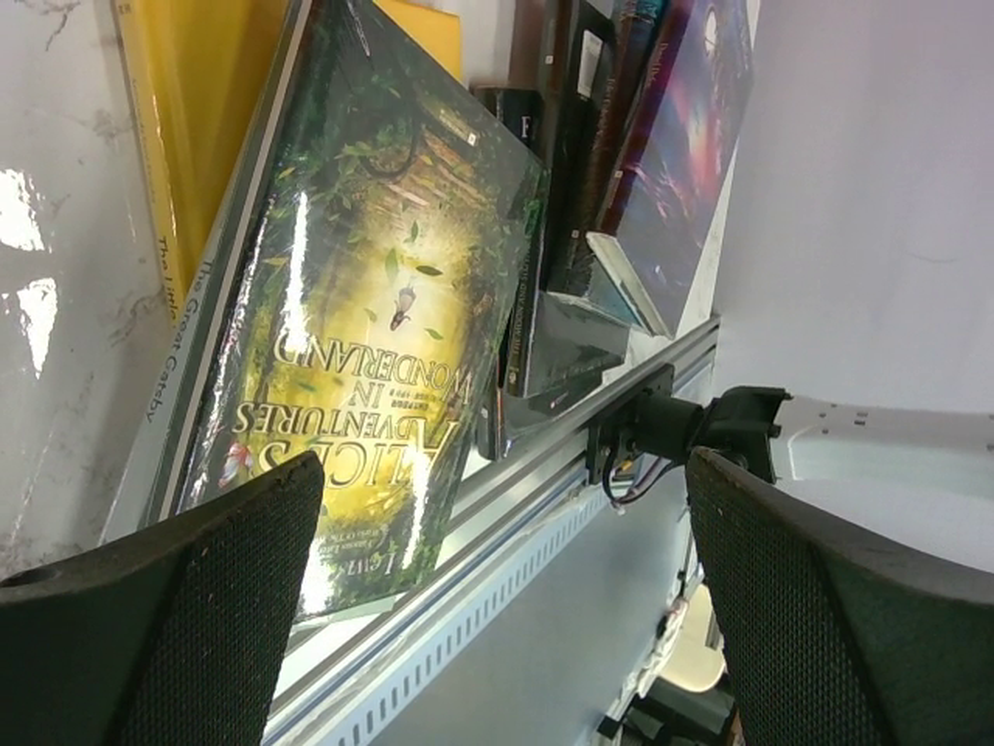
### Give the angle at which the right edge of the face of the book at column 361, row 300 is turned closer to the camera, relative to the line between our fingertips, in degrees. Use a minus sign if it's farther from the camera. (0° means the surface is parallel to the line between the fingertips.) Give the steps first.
Normal (right, down, forward): [0.81, 0.25, -0.52]
Line between the fingertips: [1.00, -0.01, -0.02]
Result: -55

